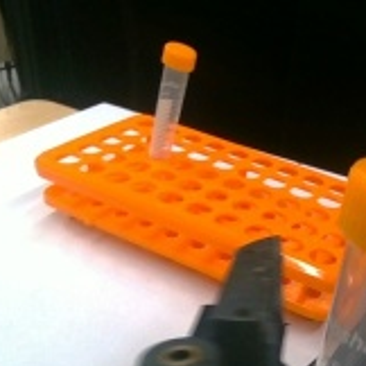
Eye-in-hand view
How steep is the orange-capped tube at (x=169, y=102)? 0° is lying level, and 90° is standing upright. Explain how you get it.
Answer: Ends: lower (x=156, y=158); upper (x=183, y=44)
Axis, upper to lower (right, down, forward): x=-0.24, y=0.81, z=0.54
Up: x=0.02, y=-0.88, z=-0.47
Result: 76 degrees
